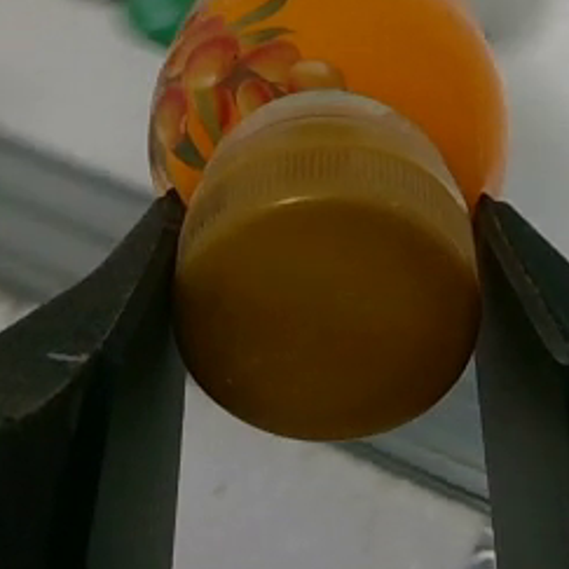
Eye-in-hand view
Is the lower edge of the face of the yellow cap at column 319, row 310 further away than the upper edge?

Yes.

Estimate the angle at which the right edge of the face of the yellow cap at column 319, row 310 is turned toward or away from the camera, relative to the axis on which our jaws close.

Away by 1 degree.

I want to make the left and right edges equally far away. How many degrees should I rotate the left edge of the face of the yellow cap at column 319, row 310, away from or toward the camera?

0 degrees.

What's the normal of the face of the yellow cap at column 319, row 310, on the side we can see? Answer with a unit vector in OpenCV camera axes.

[-0.04, 0.51, -0.86]

